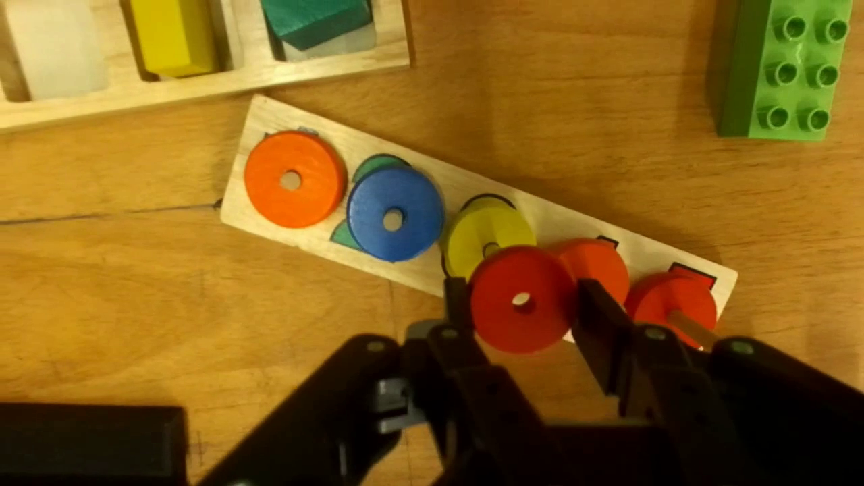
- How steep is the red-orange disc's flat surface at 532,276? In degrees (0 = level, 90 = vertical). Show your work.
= Normal (right, down, forward): x=0.04, y=0.15, z=-0.99
Up: x=0.04, y=0.20, z=-0.98
Result: 3°.
